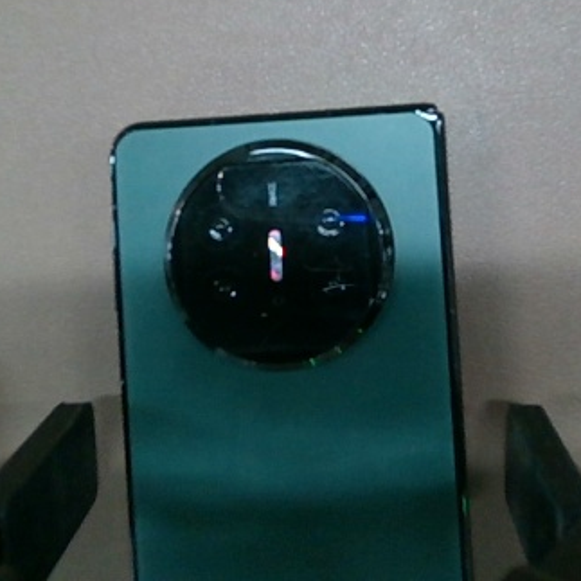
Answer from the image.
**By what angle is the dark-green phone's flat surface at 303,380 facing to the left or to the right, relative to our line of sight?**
To the left by 5 degrees.

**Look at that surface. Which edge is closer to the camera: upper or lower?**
The upper edge.

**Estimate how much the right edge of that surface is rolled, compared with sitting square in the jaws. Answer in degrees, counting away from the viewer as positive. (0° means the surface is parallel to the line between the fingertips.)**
-1

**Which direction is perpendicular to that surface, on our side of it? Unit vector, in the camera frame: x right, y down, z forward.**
x=-0.10, y=0.19, z=-0.98

